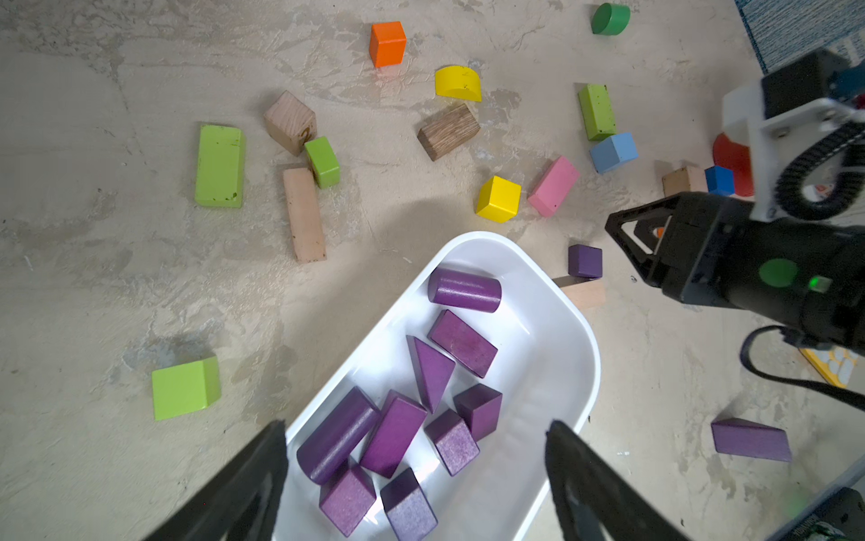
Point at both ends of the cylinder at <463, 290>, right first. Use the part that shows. <500, 299> and <428, 282>
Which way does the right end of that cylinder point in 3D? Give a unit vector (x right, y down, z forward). [0.94, 0.22, 0.25]
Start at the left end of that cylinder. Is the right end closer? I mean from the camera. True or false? false
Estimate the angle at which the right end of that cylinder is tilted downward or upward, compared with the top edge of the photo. 14 degrees down
